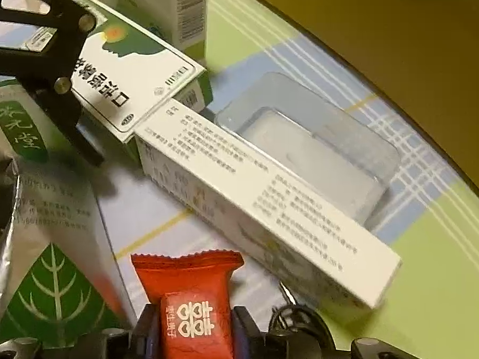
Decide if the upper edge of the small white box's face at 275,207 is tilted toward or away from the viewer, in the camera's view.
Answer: away from the viewer
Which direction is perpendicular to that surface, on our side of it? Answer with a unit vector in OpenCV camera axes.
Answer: [0.06, -0.50, -0.86]
